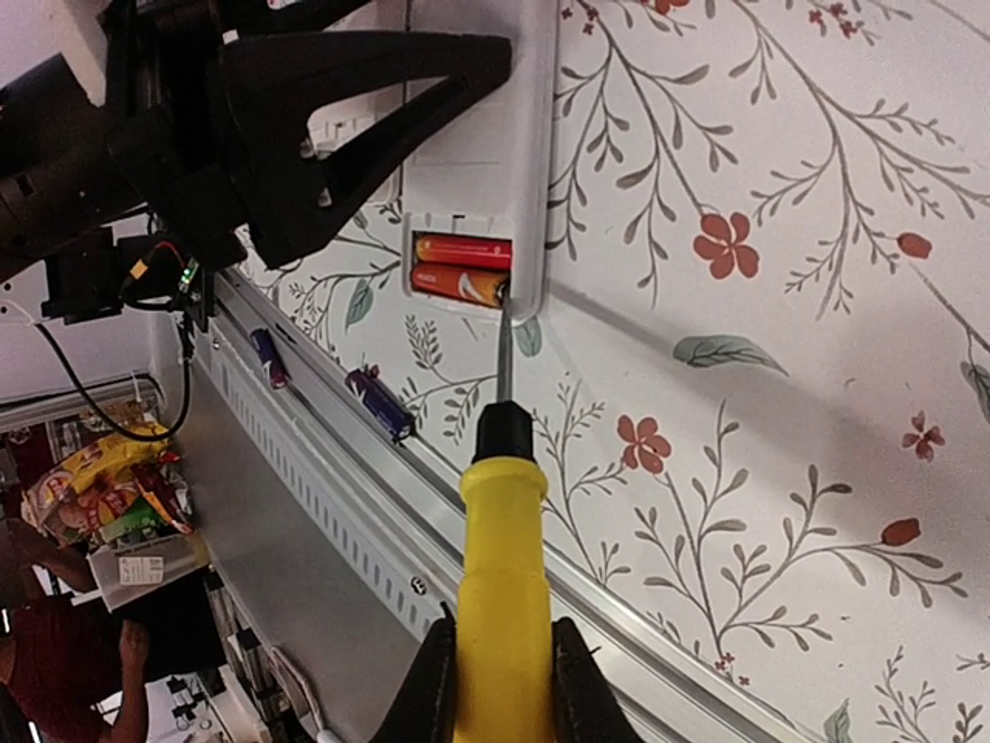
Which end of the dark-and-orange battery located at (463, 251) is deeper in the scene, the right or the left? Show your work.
Ends: right (512, 257); left (414, 245)
Axis, left to right (right, down, forward): [0.78, 0.23, -0.58]
Result: The left end.
